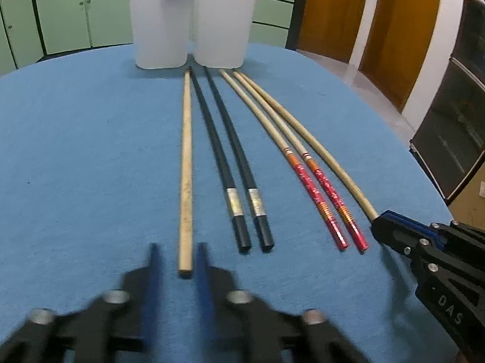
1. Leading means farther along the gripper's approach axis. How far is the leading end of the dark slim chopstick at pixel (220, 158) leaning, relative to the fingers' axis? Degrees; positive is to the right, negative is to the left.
-6
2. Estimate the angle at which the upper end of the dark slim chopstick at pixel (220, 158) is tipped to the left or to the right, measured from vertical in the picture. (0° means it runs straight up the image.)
17 degrees to the left.
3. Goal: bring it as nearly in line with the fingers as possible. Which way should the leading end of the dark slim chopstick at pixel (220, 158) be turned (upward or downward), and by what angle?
Turn it 35 degrees downward.
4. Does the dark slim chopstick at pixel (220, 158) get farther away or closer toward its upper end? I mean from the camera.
Farther away.
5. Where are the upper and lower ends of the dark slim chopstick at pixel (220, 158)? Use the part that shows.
(189, 66) and (246, 251)
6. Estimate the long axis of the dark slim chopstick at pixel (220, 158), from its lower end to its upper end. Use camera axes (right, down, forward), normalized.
(-0.25, -0.74, 0.62)
